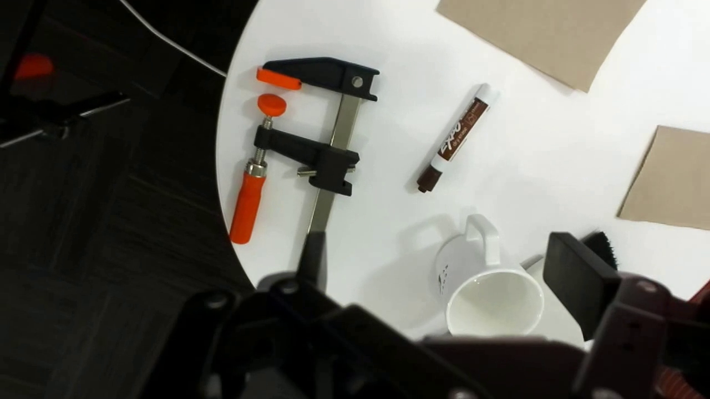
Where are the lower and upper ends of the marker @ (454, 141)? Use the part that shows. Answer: (420, 191) and (491, 86)
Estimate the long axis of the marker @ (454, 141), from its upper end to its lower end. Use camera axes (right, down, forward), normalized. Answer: [-0.49, 0.80, 0.34]
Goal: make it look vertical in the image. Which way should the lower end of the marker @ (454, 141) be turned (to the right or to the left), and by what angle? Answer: Turn it 34 degrees right.
